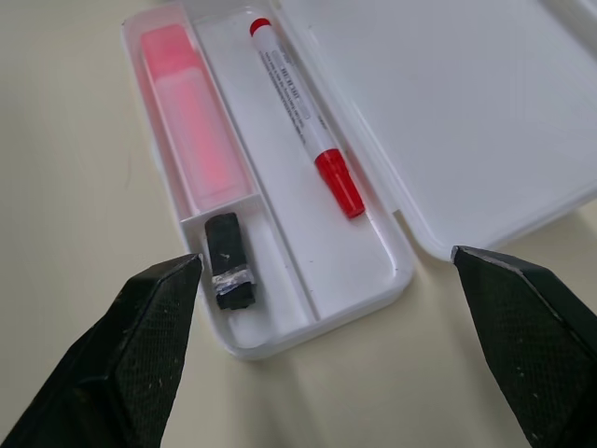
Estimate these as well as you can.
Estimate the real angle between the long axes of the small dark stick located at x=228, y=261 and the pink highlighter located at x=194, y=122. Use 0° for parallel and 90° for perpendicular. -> 12°.
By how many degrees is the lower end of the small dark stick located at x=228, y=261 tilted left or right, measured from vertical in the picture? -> 9° right.
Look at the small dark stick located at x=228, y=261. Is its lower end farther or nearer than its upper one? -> Nearer.
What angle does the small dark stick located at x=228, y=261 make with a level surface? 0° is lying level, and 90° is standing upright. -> 3°.
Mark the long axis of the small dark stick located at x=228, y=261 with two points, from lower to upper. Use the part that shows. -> x=236, y=309 and x=220, y=214
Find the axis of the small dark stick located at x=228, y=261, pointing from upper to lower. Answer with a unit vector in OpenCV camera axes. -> (0.23, 0.89, -0.40)
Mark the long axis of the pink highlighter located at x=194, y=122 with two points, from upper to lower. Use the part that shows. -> x=162, y=27 and x=222, y=205
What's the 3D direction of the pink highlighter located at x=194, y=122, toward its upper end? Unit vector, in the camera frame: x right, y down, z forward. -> (-0.35, -0.91, 0.24)
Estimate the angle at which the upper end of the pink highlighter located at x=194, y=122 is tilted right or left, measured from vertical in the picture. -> 19° left.
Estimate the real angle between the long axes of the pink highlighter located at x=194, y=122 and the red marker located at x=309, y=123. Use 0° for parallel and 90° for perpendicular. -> 6°.
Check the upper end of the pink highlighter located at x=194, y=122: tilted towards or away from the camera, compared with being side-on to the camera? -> Away.
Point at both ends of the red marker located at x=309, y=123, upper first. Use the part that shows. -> x=255, y=20 and x=357, y=216
